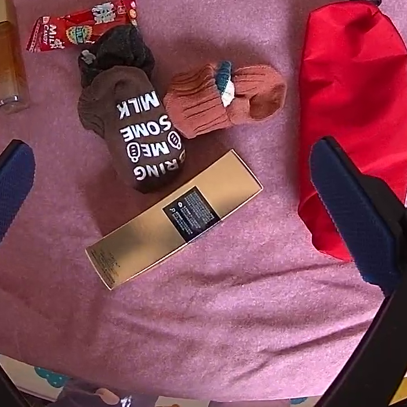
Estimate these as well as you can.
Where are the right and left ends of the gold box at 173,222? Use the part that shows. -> 247,166 and 96,273
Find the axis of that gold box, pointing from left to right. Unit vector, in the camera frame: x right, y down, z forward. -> (0.79, -0.61, -0.07)
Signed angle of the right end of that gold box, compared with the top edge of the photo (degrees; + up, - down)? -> 35
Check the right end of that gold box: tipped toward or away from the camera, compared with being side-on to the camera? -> toward the camera
